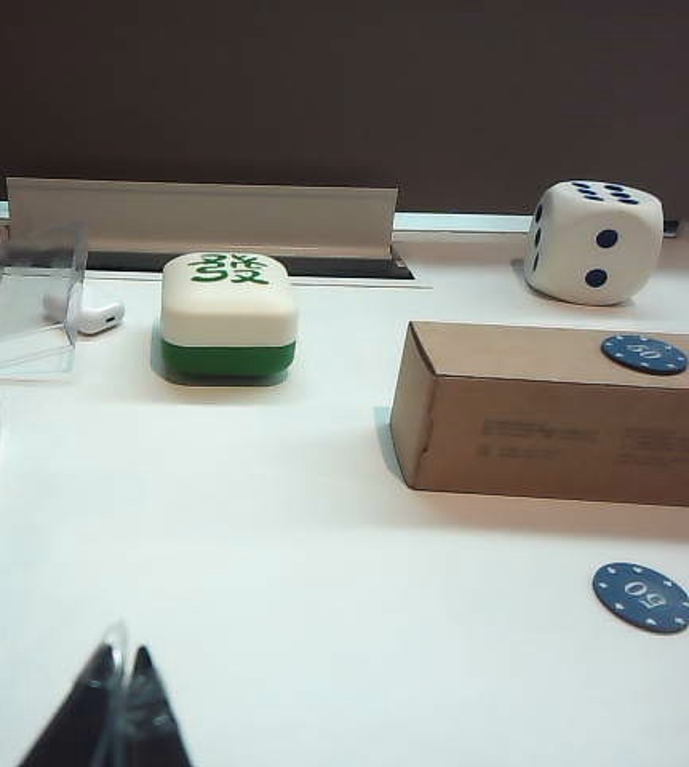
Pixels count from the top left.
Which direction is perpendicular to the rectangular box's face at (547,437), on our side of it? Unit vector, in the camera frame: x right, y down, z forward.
x=0.12, y=0.46, z=-0.88

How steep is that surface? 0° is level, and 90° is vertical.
88°

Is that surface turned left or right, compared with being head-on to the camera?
right

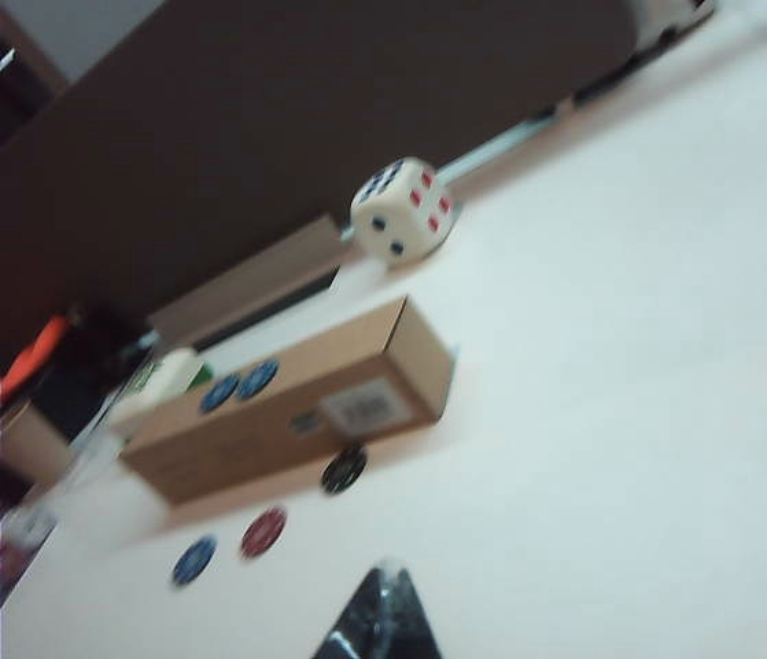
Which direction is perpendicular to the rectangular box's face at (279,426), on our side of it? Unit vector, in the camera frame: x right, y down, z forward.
x=-0.28, y=0.58, z=-0.76

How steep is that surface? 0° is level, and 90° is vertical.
86°

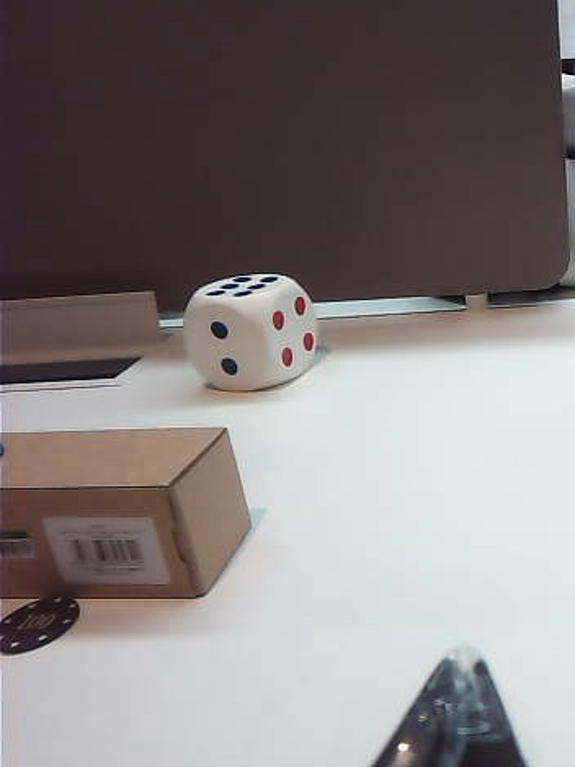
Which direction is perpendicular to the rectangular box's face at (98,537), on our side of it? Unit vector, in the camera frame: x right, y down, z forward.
x=-0.36, y=0.37, z=-0.85

